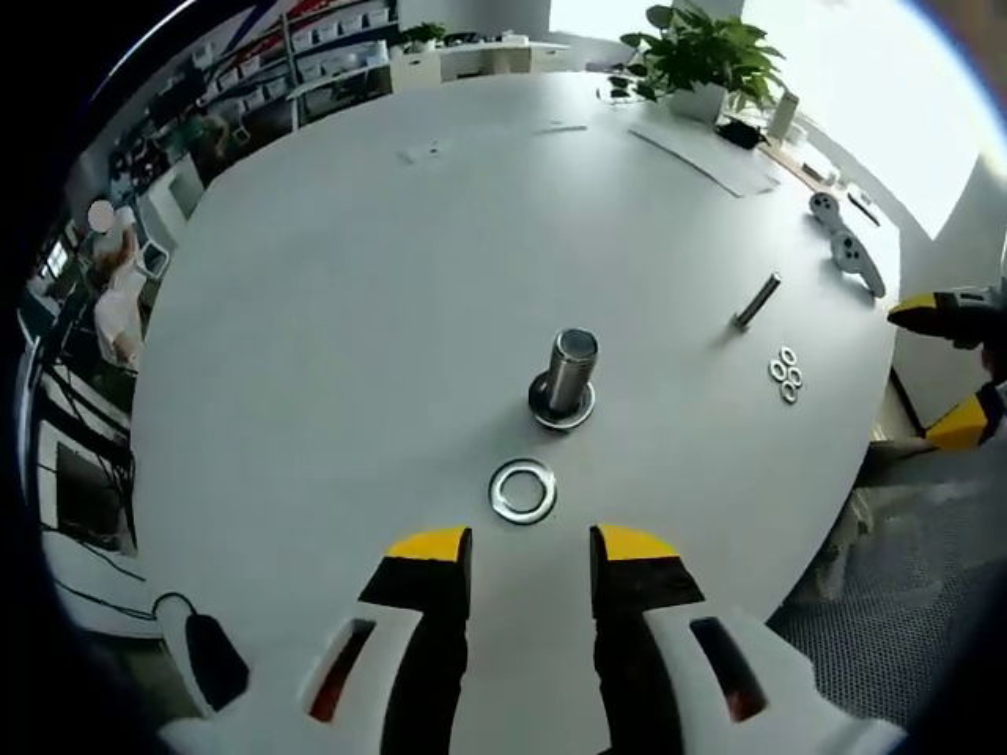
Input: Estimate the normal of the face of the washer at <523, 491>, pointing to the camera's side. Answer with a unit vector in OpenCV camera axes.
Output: [-0.02, -0.48, -0.88]
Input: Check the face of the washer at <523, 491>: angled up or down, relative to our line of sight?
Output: up
